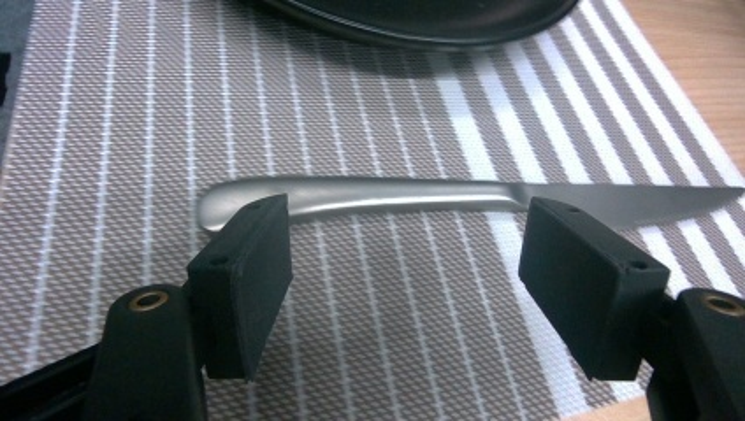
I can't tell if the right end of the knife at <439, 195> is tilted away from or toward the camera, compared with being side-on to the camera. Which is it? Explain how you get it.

Ends: right <743, 204>; left <197, 189>
Axis, left to right (right, down, forward): x=0.97, y=0.02, z=0.24
Result: away from the camera

